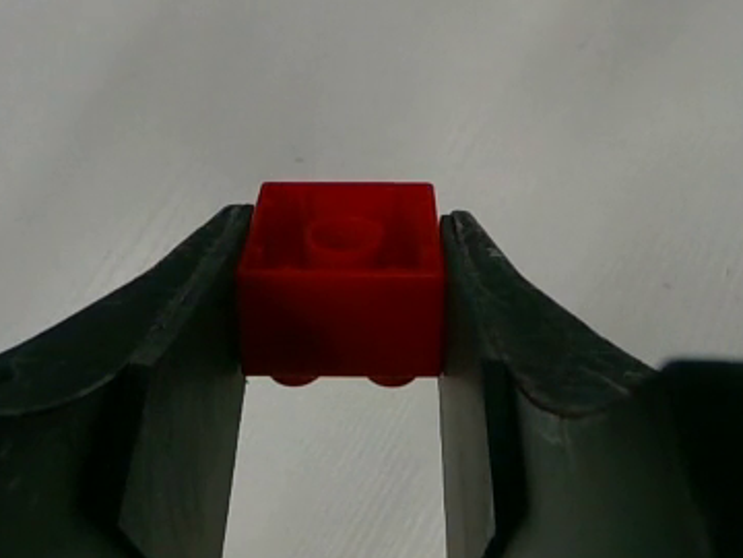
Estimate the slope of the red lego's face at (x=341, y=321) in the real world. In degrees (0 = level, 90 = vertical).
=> 38 degrees.
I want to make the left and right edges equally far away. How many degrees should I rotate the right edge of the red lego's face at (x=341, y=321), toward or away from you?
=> Turn it 4 degrees away from me.
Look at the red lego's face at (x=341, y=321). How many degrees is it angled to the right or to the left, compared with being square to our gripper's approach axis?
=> 2 degrees left.
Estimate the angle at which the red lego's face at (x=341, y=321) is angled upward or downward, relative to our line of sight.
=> 35 degrees down.
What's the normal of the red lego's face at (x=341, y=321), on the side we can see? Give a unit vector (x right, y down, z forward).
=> x=-0.03, y=0.53, z=-0.85
